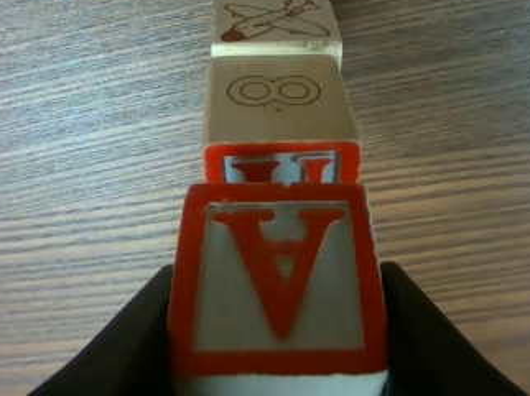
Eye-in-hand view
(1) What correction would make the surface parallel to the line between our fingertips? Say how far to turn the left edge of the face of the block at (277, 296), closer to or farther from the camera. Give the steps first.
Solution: Normal (right, down, forward): (-0.02, -0.47, -0.88)
Line between the fingertips: (1.00, 0.01, -0.04)
Result: turn it 1° farther from the camera
